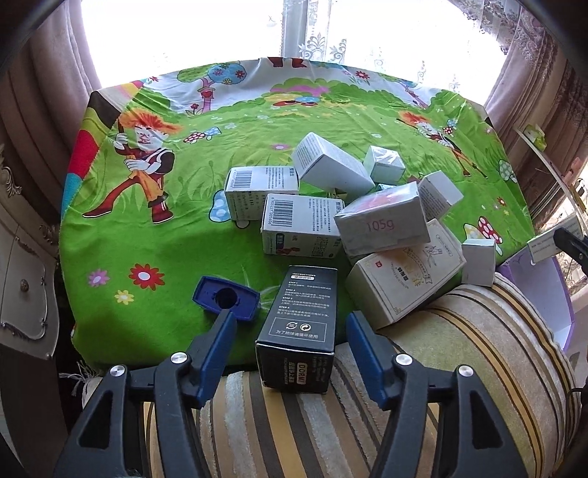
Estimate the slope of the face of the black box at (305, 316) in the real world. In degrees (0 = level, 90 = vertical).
32 deg.

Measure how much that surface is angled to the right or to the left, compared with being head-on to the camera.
4 deg right.

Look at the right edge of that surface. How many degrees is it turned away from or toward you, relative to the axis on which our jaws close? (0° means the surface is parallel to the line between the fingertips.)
0 deg.

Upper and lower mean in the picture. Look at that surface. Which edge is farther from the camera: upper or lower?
Upper.

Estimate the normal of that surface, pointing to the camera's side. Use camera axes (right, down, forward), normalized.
x=0.02, y=-0.92, z=-0.40

